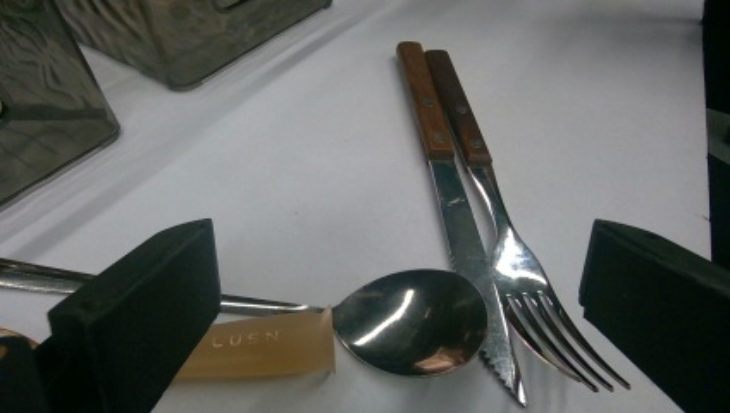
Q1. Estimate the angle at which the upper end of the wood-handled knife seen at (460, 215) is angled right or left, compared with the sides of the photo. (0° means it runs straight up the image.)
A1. 17 degrees left

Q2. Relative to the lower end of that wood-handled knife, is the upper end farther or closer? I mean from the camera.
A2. Farther

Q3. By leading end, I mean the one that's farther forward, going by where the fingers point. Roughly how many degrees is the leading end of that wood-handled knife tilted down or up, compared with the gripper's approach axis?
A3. 38 degrees up

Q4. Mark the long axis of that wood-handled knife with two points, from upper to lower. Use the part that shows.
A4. (405, 41) and (518, 406)

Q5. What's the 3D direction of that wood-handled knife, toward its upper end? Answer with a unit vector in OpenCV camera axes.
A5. [-0.11, -0.82, 0.56]

